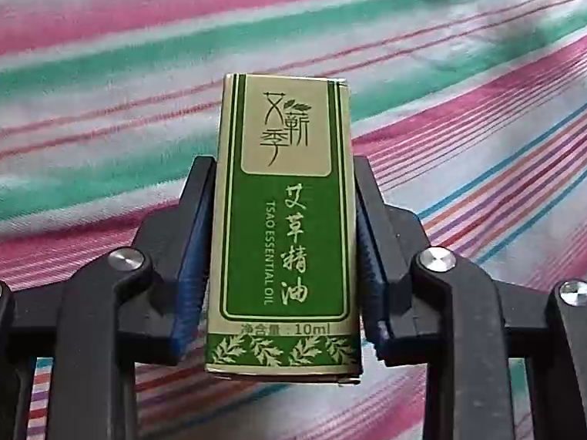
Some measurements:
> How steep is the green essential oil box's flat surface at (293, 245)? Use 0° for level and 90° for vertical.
15 degrees
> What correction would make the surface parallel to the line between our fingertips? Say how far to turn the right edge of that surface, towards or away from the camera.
turn it towards the camera by 1 degree
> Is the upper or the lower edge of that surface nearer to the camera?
lower
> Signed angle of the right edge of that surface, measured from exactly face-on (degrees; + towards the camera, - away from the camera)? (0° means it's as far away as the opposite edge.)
-4
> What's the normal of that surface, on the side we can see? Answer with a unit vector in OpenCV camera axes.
[0.06, -0.20, -0.98]
